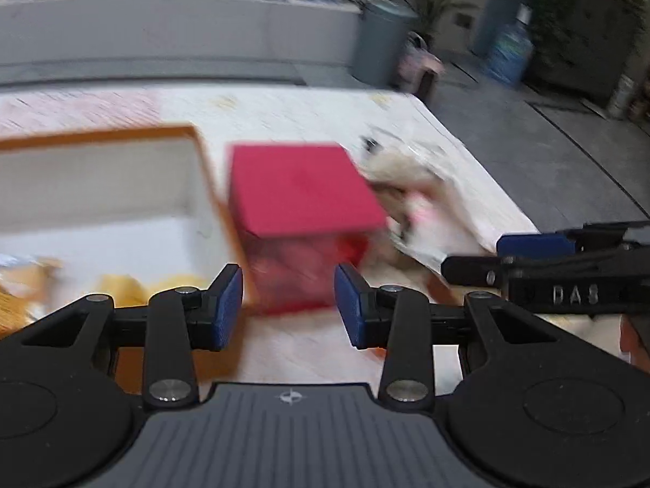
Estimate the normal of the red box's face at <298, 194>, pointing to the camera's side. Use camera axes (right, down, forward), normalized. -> x=0.24, y=-0.67, z=-0.70
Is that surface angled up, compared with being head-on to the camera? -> yes
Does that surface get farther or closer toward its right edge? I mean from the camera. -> farther
